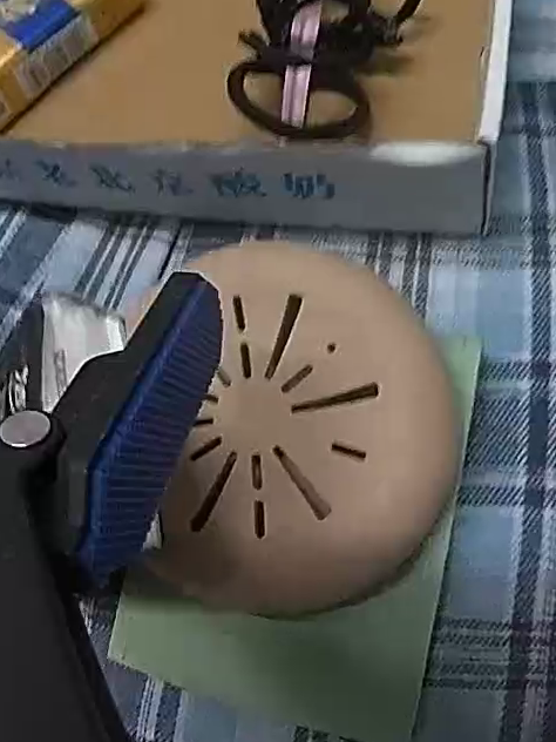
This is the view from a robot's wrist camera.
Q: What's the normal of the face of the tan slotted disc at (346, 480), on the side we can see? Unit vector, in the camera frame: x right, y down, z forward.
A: (-0.29, -0.28, -0.92)
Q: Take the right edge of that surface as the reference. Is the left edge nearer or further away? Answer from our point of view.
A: Further away.
